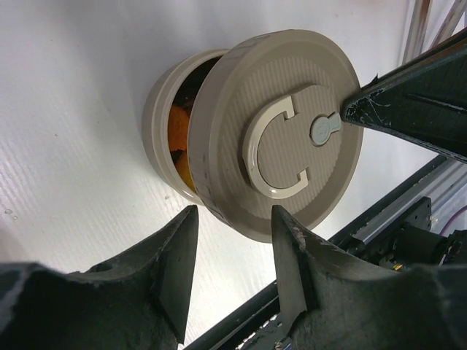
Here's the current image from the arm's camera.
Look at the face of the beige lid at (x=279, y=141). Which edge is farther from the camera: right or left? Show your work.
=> Normal (right, down, forward): [0.54, 0.26, -0.80]
Result: Right.
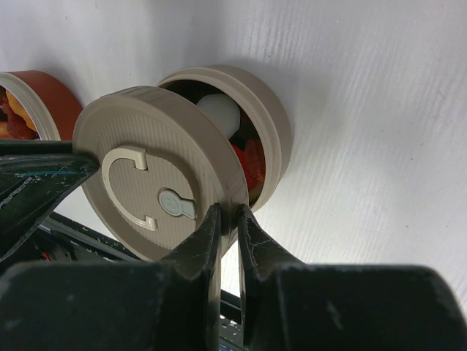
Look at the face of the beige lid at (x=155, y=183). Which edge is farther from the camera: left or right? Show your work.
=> Normal (right, down, forward): [-0.47, 0.46, -0.75]
Result: Left.
